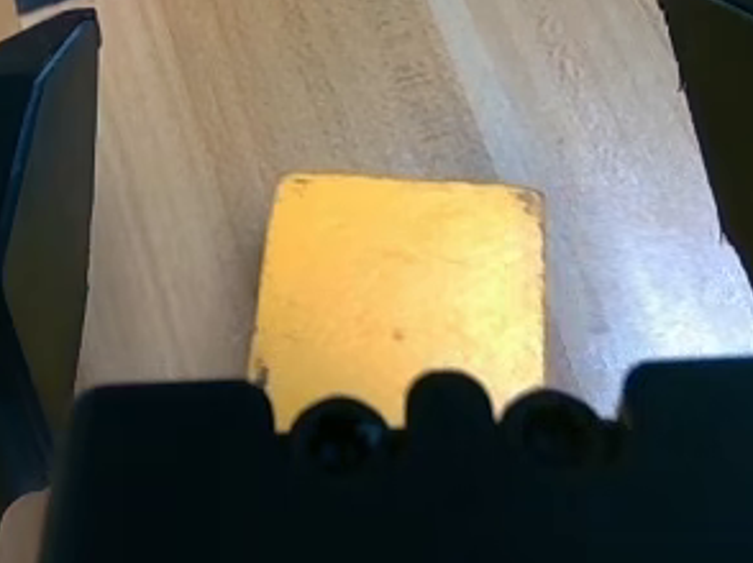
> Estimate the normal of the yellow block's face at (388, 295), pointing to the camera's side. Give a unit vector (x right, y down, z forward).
(-0.03, -0.20, -0.98)
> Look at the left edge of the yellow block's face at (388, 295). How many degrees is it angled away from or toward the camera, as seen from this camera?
away by 1 degree
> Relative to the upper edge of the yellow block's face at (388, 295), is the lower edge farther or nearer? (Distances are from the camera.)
nearer
